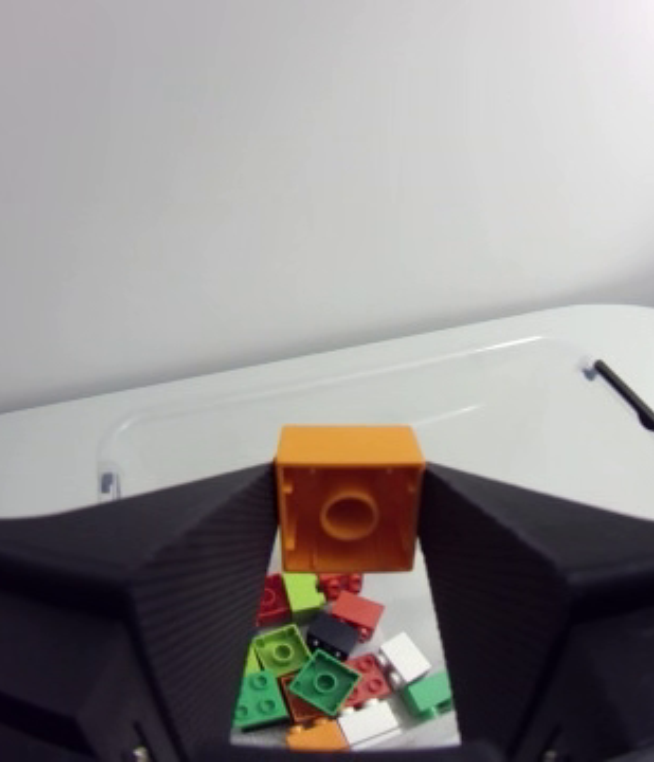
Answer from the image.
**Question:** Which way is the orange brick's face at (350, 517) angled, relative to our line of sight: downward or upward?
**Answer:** downward

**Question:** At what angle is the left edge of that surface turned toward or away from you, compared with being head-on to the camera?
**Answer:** 0°

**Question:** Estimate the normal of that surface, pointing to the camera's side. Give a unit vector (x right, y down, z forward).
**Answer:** x=-0.04, y=0.27, z=-0.96

